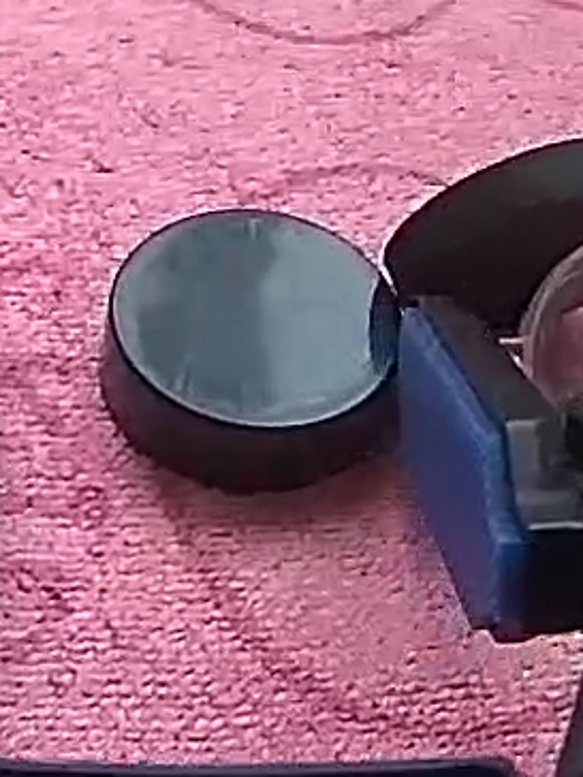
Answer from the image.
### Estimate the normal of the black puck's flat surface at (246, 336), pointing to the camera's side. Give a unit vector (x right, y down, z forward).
x=0.10, y=-0.60, z=-0.79

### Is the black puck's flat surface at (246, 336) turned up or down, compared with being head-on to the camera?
up

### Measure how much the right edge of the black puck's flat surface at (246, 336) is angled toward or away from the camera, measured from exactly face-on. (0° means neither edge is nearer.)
6° away

